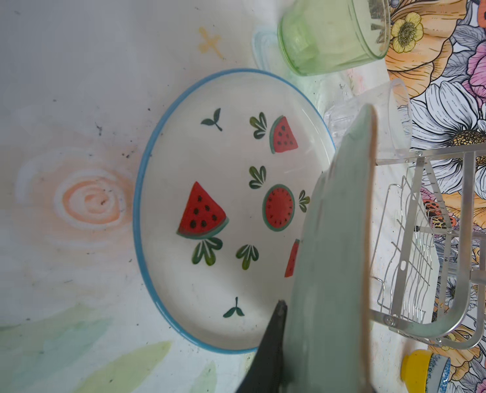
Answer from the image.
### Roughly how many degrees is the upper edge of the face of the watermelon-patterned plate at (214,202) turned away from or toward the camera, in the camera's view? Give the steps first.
Normal (right, down, forward): (0.57, 0.00, -0.82)
Result: 1 degree toward

